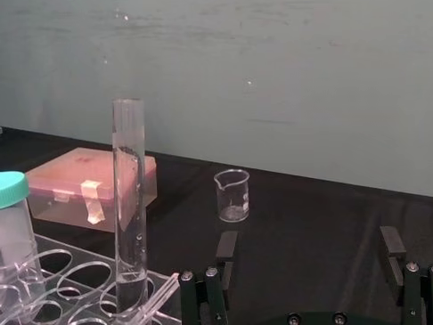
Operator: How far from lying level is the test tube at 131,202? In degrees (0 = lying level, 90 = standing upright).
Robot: 68°
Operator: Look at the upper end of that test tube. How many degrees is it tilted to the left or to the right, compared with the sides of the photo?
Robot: Left by 1°
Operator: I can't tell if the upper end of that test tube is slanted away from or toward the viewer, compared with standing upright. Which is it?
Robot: Away
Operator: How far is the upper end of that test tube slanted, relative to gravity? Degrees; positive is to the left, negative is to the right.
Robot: -9
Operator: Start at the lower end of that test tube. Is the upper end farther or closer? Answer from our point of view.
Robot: Closer
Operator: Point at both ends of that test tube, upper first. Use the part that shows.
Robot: 130,99 and 132,319
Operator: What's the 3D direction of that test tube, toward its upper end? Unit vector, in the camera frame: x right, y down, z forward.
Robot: [-0.03, -1.00, -0.09]
